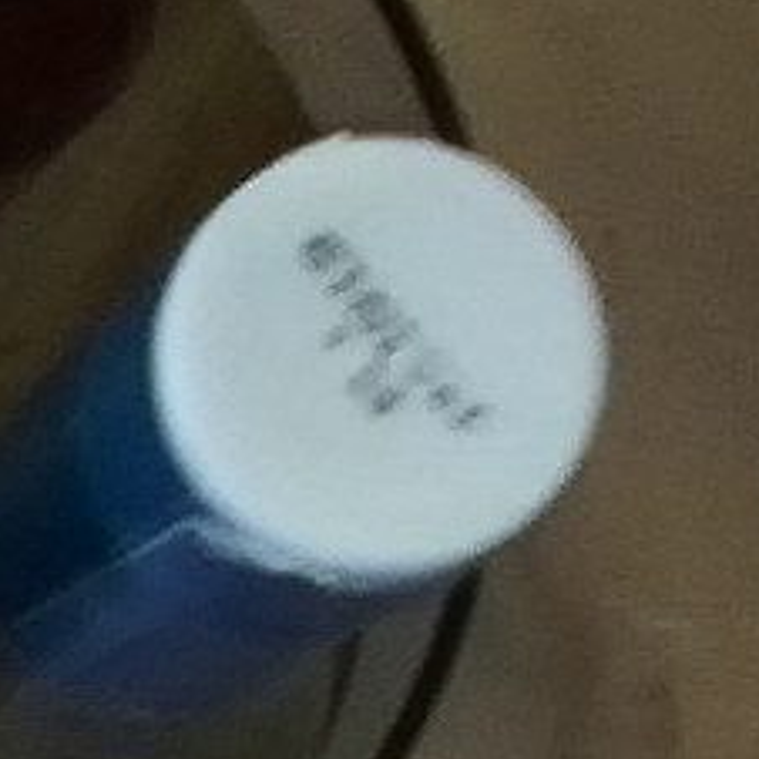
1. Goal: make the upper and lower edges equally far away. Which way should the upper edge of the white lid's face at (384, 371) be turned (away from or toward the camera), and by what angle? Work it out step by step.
Normal (right, down, forward): (0.37, -0.32, -0.87)
Result: Turn it 21 deg toward the camera.
